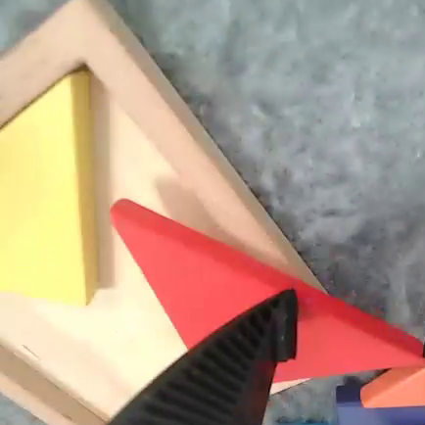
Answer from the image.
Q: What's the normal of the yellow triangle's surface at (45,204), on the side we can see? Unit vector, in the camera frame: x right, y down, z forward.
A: x=-0.21, y=0.48, z=-0.85
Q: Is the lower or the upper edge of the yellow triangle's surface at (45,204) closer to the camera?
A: upper
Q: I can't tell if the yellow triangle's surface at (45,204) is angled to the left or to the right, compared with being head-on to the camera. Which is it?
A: left
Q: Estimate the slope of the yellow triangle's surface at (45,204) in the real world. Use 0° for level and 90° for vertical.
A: 2°
